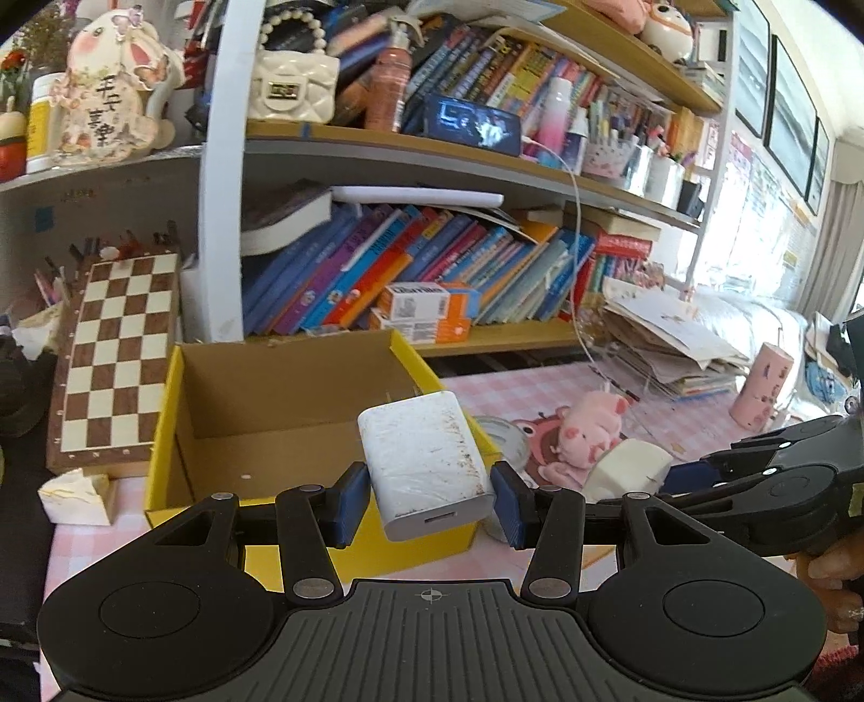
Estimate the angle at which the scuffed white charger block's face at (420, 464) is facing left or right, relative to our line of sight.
left by 5°
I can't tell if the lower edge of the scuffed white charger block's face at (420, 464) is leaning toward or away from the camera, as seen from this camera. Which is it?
toward
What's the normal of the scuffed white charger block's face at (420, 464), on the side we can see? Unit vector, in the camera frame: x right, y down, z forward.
x=-0.05, y=-0.69, z=-0.72
